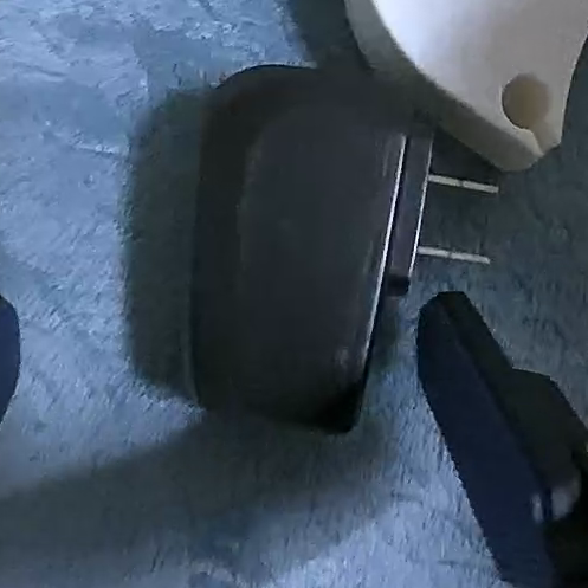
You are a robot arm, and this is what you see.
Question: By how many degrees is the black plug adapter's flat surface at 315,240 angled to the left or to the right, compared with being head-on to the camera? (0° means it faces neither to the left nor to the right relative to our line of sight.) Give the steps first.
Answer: Normal (right, down, forward): x=0.05, y=0.07, z=-1.00
Result: 4° to the right

